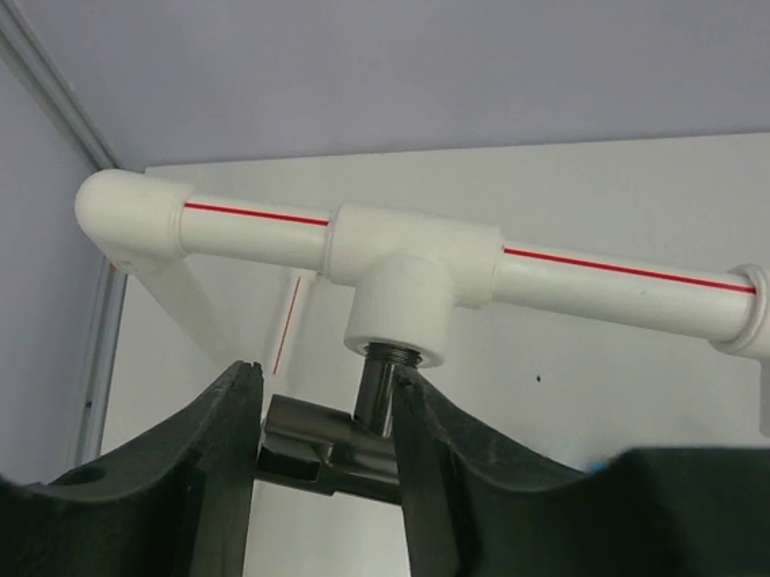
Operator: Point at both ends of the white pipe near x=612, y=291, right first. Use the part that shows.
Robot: x=749, y=316 and x=497, y=270
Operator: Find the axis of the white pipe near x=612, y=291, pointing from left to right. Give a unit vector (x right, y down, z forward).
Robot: (0.98, 0.19, -0.09)
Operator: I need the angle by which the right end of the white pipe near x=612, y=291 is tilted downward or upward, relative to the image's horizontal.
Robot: 10 deg downward
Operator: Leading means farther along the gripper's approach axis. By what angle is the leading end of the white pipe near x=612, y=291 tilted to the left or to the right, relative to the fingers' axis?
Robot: 75 deg to the left
